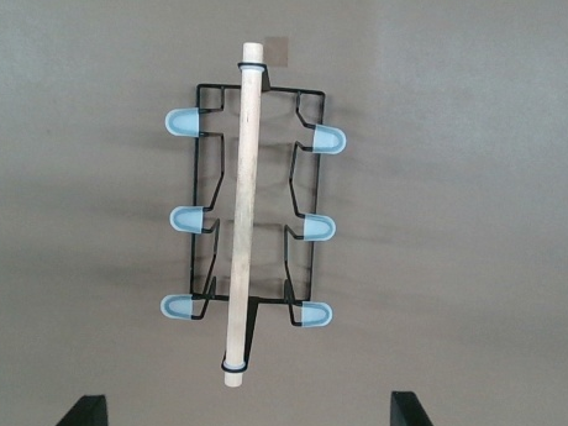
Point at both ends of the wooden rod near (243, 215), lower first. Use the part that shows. (233, 387) and (255, 42)
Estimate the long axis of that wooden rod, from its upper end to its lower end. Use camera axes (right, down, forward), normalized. (-0.08, 0.98, 0.16)
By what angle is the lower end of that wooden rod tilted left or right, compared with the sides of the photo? left by 4°
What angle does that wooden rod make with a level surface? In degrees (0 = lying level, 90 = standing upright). 0°
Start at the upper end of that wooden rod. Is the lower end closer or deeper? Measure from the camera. deeper
